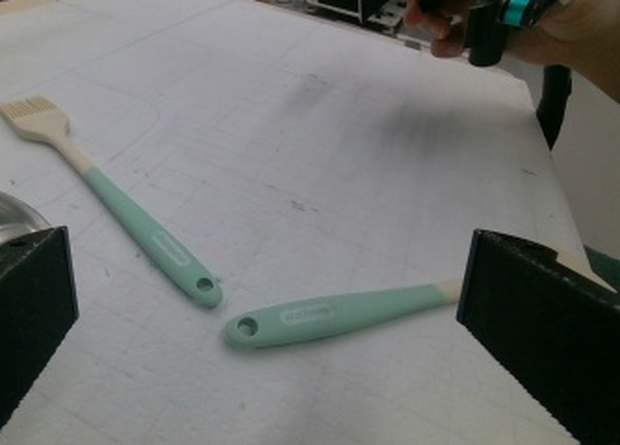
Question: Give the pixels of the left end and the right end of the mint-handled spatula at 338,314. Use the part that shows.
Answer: 226,336 and 463,290

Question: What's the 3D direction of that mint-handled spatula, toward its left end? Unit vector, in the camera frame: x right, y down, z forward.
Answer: x=-0.85, y=0.08, z=-0.52

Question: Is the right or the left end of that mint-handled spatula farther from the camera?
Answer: The right end.

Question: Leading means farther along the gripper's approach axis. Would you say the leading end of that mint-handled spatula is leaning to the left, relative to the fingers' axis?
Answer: No.

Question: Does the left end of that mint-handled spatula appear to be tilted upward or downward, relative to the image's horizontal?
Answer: Downward.

